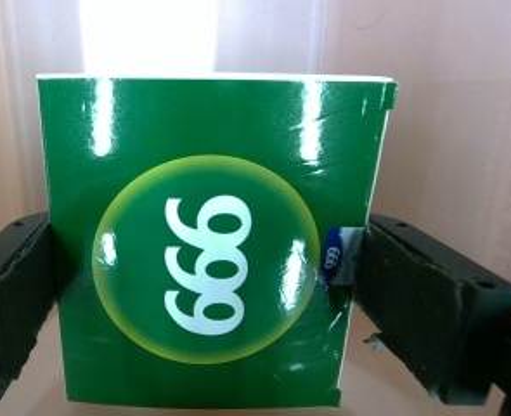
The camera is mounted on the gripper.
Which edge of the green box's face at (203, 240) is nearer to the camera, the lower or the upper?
the upper edge
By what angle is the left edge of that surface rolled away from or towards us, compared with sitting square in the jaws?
away from us by 2 degrees
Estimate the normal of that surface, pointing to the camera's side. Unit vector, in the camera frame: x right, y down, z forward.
(0.18, 0.26, -0.95)
